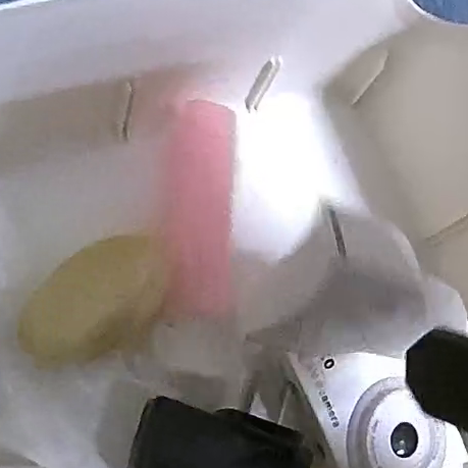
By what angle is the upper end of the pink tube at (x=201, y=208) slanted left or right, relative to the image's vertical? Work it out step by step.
Ends: upper (x=200, y=99); lower (x=199, y=316)
Result: 0°
